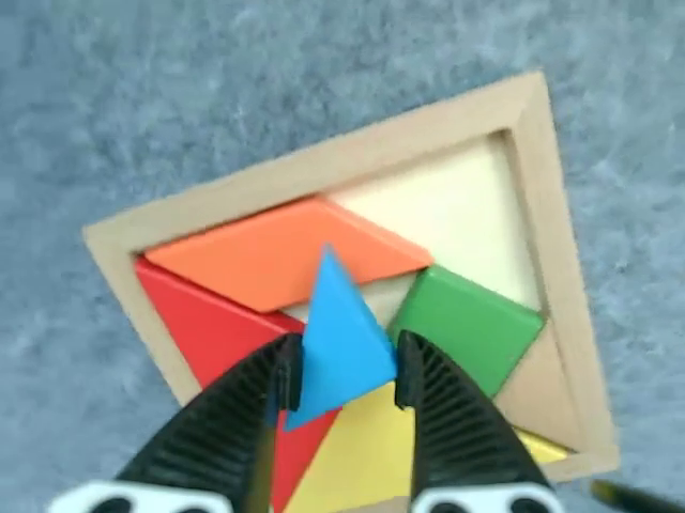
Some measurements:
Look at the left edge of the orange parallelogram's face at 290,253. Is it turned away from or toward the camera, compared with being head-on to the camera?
away from the camera
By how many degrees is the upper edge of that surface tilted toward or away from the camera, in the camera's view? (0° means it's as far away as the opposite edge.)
23° toward the camera
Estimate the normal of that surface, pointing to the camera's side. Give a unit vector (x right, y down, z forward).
(-0.08, 0.39, -0.92)
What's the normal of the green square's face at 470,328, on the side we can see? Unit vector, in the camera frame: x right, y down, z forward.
(-0.08, 0.38, -0.92)
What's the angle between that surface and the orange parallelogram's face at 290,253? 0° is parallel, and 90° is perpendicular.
1°
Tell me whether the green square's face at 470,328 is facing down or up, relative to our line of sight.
down
